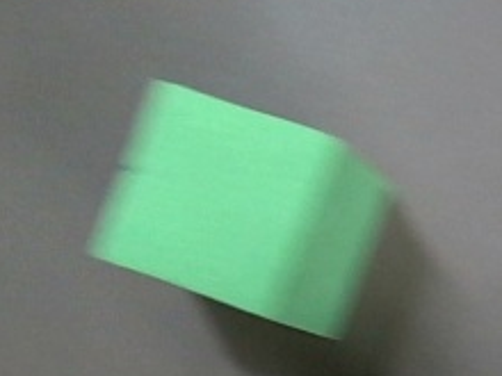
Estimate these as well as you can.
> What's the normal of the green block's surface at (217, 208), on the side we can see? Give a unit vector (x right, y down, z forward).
x=-0.39, y=-0.29, z=-0.88
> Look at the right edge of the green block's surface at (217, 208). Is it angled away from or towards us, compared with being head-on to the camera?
Towards.
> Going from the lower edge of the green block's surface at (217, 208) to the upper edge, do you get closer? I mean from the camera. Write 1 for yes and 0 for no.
0
